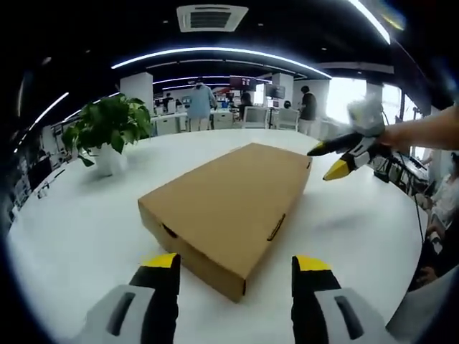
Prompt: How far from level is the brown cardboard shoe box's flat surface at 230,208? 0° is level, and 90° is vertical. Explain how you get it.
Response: Normal (right, down, forward): [0.00, -0.90, -0.44]
Up: [-0.01, -0.90, -0.44]
Result: 0 degrees

